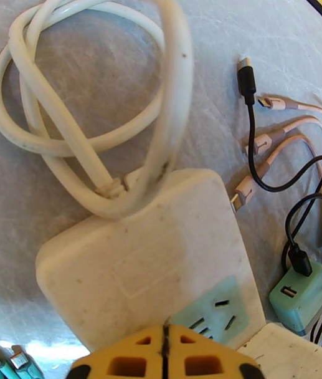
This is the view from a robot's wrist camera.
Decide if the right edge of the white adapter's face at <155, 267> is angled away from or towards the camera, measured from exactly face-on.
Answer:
Away
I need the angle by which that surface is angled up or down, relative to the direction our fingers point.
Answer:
23° up
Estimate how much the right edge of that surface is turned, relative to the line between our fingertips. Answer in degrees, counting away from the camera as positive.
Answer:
23
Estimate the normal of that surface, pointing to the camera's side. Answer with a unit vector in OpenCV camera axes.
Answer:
(0.39, 0.04, -0.92)
